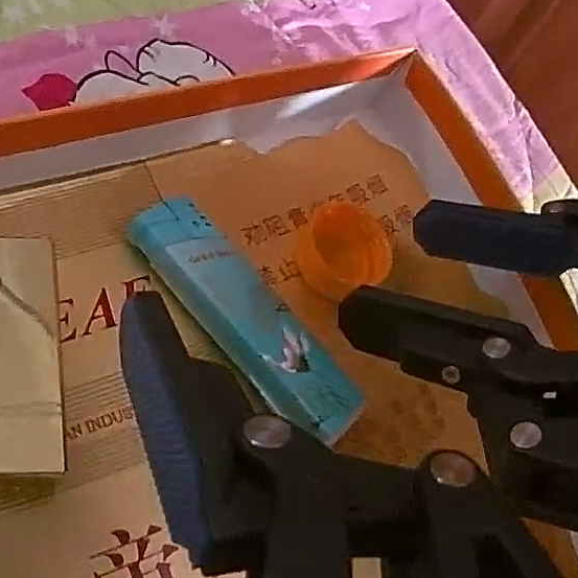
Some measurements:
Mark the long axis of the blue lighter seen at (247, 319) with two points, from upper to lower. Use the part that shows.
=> (146, 206) and (344, 433)
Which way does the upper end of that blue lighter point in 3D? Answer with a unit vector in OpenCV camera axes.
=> [-0.68, -0.73, 0.06]
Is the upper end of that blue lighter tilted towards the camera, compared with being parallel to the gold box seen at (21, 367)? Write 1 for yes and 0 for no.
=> 1
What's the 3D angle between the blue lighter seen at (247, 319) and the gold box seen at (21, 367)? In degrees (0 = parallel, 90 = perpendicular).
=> 33 degrees.
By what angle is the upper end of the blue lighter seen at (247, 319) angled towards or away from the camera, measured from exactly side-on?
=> 4 degrees away.
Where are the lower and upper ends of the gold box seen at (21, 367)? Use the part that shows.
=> (24, 496) and (18, 236)
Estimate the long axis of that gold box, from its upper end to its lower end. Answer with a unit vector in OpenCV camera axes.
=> [0.24, 0.89, -0.39]
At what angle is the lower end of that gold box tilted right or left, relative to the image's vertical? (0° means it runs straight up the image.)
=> 1 degree right.
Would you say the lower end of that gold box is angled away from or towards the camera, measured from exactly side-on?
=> Towards.
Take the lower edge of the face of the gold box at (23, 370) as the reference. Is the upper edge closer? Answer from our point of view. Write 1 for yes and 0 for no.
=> 0
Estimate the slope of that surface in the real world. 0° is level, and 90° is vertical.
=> 3 degrees.
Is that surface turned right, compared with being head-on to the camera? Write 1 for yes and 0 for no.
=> 1
